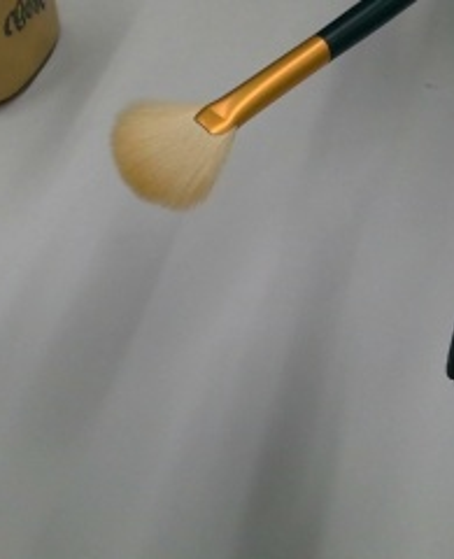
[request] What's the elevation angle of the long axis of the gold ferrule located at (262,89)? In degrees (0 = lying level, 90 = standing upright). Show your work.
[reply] Ends: right (326,44); left (203,131)
Axis, left to right (right, down, forward): [0.76, -0.59, 0.26]
Up: [-0.01, -0.49, -0.87]
Result: 4 deg.
